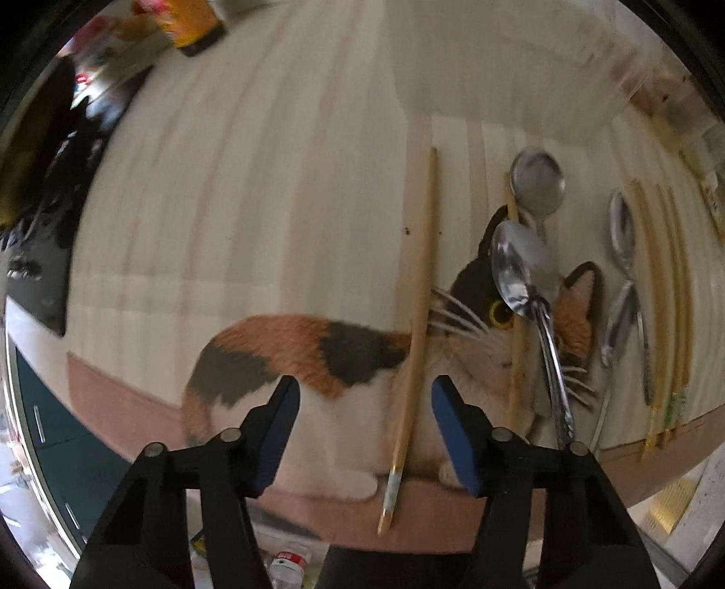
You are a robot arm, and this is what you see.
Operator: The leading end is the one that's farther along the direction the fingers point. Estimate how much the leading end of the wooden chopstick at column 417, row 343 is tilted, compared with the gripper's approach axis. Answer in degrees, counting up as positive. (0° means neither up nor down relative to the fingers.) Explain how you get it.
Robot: Ends: upper column 431, row 147; lower column 383, row 535
Axis, lower to upper (right, down, forward): x=0.12, y=-0.99, z=0.09
Fingers: x=-0.01, y=-0.22, z=0.98
Result: 72
